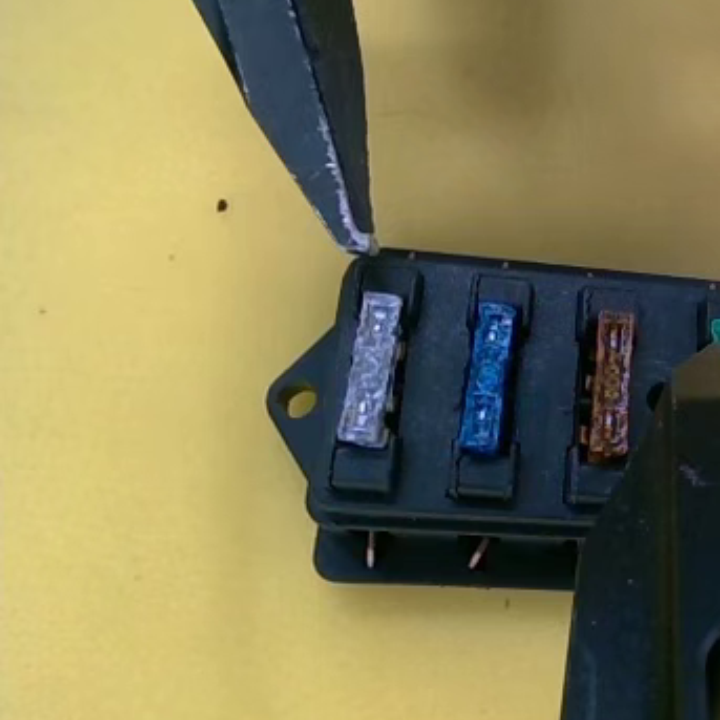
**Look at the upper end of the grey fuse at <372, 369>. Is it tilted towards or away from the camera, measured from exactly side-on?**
Away

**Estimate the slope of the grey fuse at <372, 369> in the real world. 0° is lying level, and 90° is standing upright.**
6°

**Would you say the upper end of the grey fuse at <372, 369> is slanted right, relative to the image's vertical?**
Yes

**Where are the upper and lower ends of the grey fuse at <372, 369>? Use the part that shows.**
<384, 293> and <360, 446>

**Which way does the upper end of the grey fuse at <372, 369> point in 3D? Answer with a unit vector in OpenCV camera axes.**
(0.14, -0.96, 0.26)

